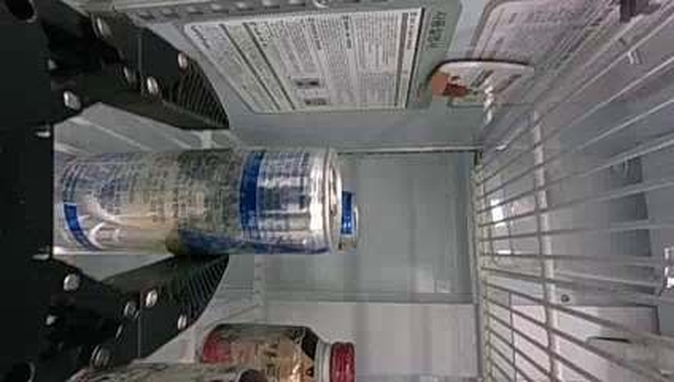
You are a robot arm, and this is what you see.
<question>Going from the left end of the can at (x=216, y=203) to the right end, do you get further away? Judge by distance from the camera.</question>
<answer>Nope.</answer>
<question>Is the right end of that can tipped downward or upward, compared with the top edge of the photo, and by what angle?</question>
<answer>0 deg.</answer>
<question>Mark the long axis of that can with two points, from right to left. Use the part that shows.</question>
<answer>(x=341, y=203) and (x=54, y=202)</answer>
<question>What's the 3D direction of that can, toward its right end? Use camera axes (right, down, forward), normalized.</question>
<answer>[1.00, 0.00, -0.10]</answer>
